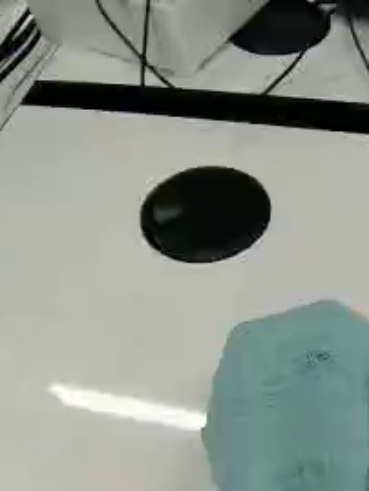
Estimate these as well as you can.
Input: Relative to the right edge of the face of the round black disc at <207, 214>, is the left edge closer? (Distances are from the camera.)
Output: no
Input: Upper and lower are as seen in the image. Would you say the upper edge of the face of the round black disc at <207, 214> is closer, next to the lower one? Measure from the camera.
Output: no
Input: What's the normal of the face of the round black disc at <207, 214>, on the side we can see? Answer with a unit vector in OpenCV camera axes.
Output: [-0.24, -0.71, -0.66]
